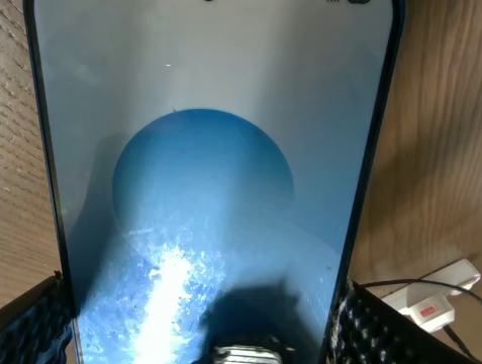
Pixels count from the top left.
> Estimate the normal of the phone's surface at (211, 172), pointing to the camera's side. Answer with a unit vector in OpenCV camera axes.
[0.06, 0.32, -0.94]
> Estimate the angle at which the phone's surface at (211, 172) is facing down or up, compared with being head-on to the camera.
down by 17°
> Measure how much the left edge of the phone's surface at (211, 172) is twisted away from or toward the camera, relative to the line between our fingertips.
away from the camera by 2°
